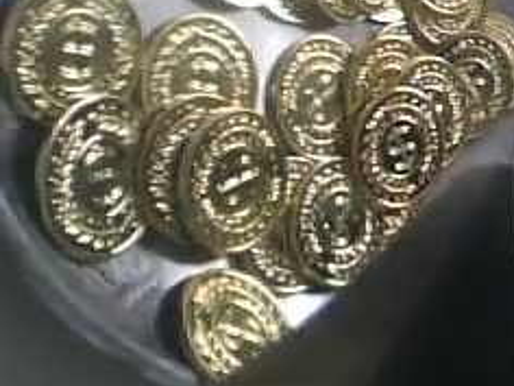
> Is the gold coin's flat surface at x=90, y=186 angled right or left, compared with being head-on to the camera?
Right
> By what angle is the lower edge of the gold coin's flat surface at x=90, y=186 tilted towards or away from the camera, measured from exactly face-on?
Towards by 5 deg
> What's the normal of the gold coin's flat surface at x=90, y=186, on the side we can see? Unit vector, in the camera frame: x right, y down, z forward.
(0.81, -0.07, -0.58)
